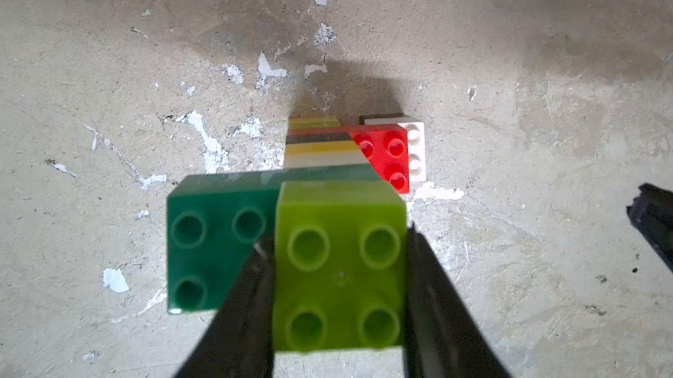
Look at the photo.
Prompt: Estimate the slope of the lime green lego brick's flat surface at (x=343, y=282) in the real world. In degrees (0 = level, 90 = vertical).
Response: 7°

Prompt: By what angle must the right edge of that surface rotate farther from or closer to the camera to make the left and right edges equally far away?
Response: turn it 2° closer to the camera

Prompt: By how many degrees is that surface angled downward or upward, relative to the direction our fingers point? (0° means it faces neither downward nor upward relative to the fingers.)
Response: 33° up

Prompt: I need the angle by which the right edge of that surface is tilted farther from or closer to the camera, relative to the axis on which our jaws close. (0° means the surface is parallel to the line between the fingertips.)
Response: 2° farther

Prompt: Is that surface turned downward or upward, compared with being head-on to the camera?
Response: down

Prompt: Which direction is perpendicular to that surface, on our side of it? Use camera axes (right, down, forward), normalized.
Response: [0.02, 0.23, -0.97]

